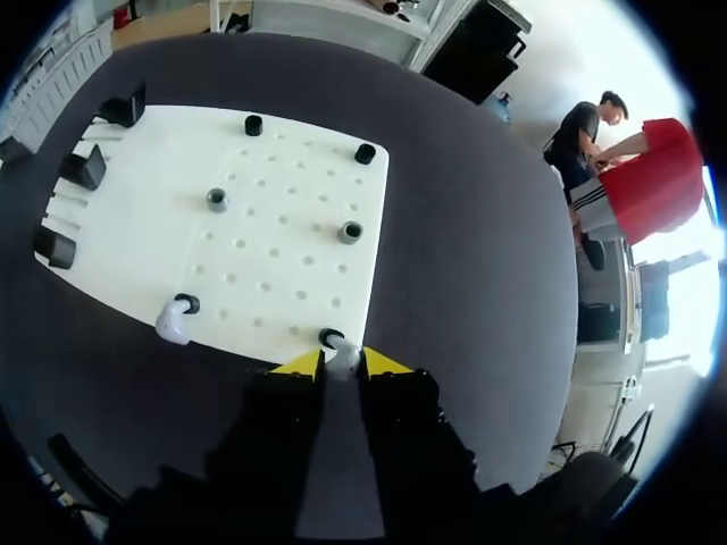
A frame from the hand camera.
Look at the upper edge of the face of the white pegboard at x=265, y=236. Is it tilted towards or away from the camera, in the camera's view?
Away.
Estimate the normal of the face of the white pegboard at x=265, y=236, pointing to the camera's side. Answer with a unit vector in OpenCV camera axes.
x=0.34, y=-0.16, z=-0.93
